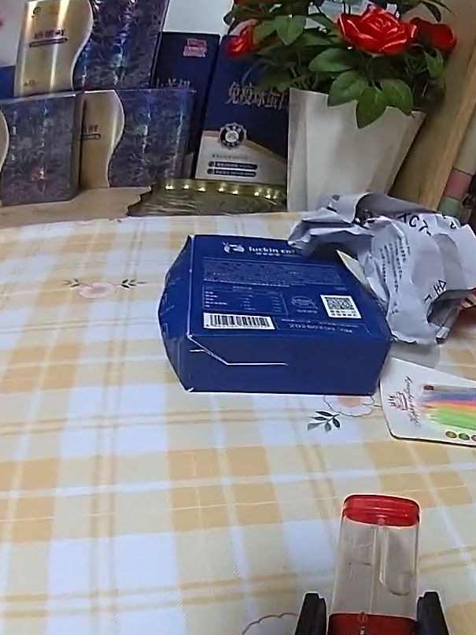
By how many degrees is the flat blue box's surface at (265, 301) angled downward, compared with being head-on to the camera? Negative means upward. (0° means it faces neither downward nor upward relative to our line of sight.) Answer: -62
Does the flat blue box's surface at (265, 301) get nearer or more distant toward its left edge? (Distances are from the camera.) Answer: Nearer
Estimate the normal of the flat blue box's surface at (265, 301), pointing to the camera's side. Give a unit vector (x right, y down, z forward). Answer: [0.12, -0.86, -0.49]
